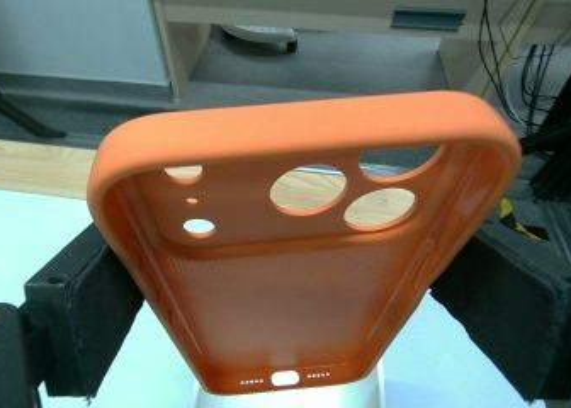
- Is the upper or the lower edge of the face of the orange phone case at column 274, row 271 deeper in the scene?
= lower
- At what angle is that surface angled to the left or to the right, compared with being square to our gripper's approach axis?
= right by 4 deg
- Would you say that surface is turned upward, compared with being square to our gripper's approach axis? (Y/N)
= N
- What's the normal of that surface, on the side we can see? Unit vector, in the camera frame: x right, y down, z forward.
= x=0.11, y=0.74, z=-0.66
